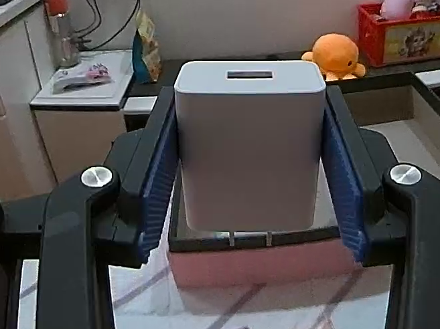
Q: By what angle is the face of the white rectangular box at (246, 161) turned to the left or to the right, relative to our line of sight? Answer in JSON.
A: {"direction": "none", "degrees": 0}
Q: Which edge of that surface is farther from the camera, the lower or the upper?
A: Lower
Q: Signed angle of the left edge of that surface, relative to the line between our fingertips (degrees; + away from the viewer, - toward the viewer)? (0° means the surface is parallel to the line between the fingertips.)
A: 1
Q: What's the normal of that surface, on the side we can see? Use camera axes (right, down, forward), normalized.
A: [-0.06, 0.58, -0.81]
